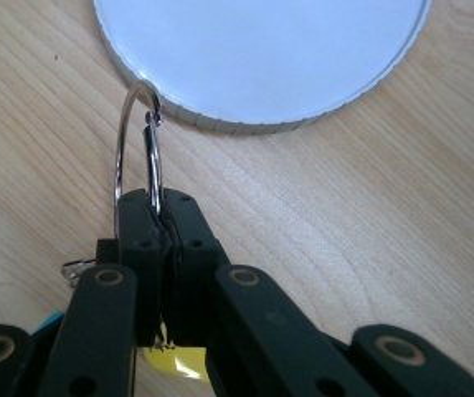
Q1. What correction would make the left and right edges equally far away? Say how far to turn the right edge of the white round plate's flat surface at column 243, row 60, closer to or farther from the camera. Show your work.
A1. Normal (right, down, forward): x=0.23, y=-0.12, z=-0.97
Result: turn it 14° closer to the camera

